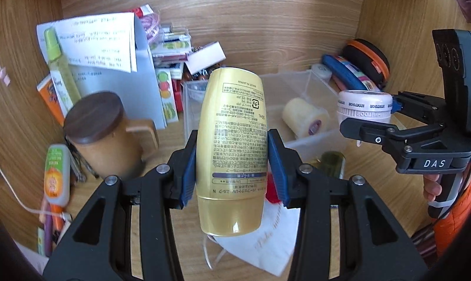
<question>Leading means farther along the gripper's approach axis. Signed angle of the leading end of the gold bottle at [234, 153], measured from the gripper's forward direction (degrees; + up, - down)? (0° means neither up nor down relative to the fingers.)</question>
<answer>53</answer>
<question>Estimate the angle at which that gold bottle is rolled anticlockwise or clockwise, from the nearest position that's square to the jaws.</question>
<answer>clockwise by 4 degrees</answer>
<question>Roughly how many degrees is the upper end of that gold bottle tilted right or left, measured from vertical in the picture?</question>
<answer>right by 3 degrees</answer>
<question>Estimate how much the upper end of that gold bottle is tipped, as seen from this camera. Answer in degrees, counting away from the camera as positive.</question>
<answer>1</answer>
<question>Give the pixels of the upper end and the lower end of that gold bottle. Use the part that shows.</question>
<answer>[239, 67] and [229, 237]</answer>
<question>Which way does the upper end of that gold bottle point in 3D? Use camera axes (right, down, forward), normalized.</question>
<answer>x=0.06, y=-0.99, z=0.09</answer>
